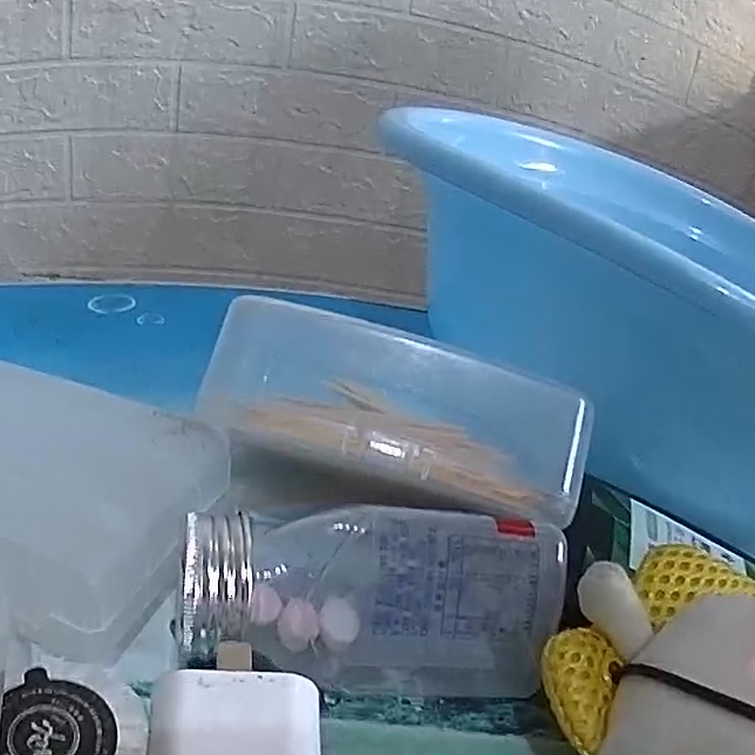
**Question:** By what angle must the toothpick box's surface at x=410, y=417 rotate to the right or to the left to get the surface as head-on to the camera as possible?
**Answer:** Turn it right by 6°

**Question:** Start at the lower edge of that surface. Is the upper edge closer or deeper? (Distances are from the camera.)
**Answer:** Deeper

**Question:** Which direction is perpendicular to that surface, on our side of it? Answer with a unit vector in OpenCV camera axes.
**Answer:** [-0.16, -0.26, -0.95]

